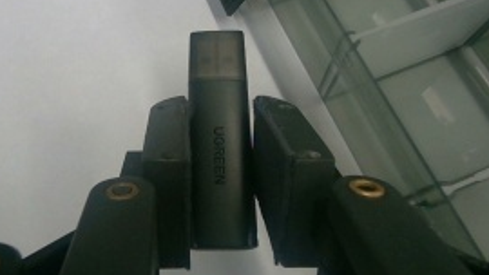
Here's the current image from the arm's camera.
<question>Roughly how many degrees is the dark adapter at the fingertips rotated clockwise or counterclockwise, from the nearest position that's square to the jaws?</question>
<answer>0 degrees</answer>
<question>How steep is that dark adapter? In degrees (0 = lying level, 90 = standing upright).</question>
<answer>3 degrees</answer>
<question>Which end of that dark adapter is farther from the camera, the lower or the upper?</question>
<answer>upper</answer>
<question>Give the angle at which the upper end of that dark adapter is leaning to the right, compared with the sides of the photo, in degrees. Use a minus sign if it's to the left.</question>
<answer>-1</answer>
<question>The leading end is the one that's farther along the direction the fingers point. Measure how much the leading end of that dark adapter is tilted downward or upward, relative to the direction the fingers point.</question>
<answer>up by 56 degrees</answer>
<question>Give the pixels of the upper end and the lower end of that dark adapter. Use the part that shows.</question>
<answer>x=219, y=32 and x=222, y=248</answer>
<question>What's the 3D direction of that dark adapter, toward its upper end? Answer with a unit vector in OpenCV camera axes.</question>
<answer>(-0.03, -0.96, 0.28)</answer>
